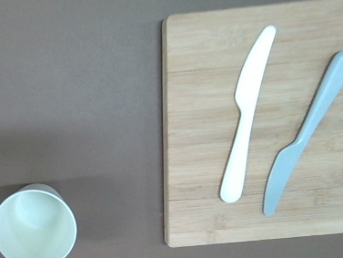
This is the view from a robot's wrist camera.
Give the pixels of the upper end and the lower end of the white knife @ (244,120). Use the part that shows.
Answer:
(260,26) and (230,202)
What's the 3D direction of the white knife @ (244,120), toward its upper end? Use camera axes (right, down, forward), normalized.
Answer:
x=0.09, y=-1.00, z=0.01
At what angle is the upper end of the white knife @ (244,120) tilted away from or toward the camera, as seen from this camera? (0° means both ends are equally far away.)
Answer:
2 deg away from the camera
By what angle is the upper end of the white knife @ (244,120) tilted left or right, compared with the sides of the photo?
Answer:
10 deg right
